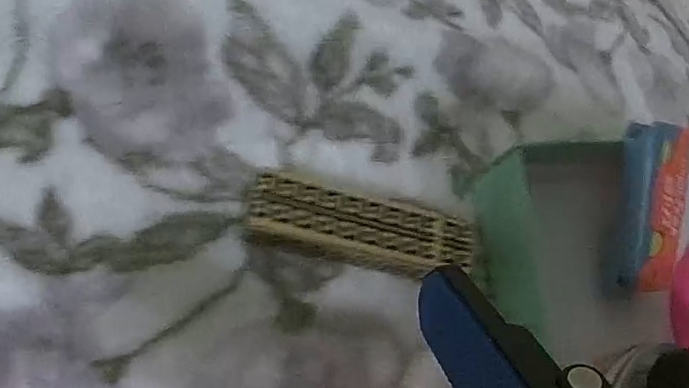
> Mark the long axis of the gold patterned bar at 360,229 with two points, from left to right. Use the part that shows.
244,200 and 475,256
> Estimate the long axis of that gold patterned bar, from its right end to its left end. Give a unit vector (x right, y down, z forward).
[-0.94, -0.25, -0.25]
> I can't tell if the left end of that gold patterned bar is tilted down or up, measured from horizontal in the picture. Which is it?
Up
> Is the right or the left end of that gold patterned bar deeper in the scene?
The right end
